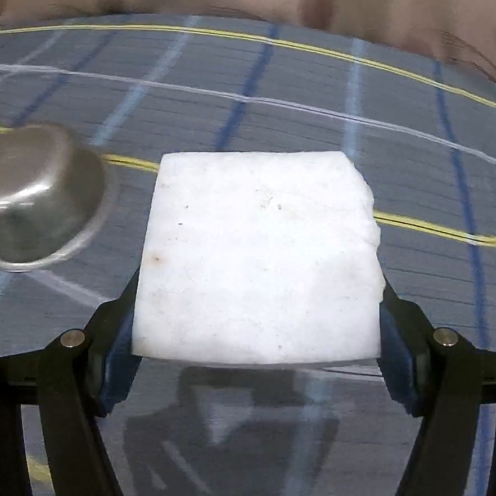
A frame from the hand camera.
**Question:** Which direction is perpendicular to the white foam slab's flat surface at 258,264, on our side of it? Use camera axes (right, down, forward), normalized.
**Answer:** [-0.04, -0.37, -0.93]

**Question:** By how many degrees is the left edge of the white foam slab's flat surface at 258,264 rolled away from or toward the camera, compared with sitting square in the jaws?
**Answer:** away by 1 degree

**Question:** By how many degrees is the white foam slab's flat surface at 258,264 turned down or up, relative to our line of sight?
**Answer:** up by 19 degrees

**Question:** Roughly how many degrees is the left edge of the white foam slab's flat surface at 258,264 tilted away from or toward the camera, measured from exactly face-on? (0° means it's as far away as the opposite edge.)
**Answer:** away by 1 degree

